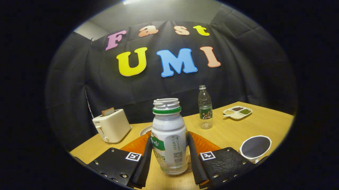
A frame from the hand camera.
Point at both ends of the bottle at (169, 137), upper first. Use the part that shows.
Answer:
(167, 98) and (172, 175)
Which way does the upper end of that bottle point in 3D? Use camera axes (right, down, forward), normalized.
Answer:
(-0.03, -0.99, 0.12)
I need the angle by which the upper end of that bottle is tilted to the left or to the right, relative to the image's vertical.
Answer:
to the left by 4°
